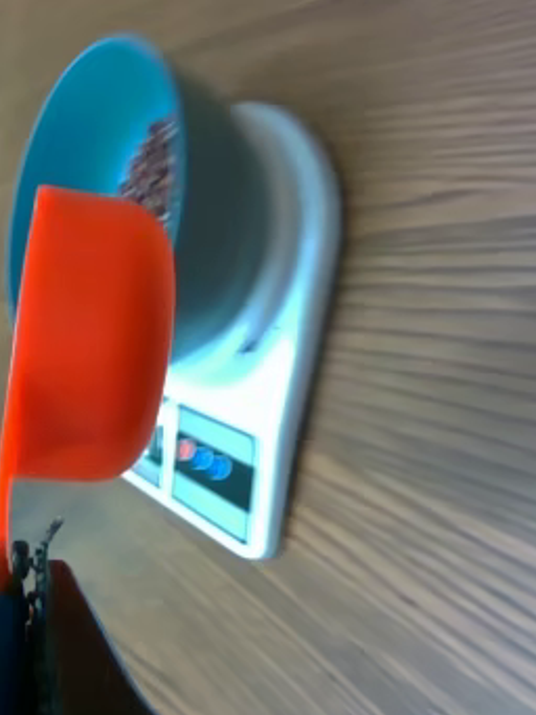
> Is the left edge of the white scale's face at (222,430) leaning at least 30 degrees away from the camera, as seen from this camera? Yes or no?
yes
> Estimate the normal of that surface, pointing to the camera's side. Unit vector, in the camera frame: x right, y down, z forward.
(-0.73, 0.01, -0.68)
